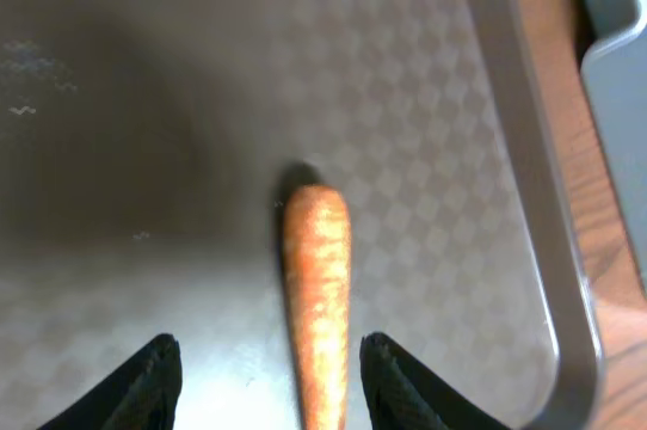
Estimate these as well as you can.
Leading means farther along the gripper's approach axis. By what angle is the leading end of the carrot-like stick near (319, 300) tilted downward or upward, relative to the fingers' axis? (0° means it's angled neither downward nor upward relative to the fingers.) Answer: 68° up
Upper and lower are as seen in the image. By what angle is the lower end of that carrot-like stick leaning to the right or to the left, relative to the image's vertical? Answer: 3° right
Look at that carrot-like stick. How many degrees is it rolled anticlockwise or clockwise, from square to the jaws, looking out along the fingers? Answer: 4° anticlockwise
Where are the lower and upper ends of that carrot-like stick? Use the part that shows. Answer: (326, 429) and (314, 185)
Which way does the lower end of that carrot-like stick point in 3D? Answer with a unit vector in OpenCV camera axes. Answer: x=0.05, y=1.00, z=0.07
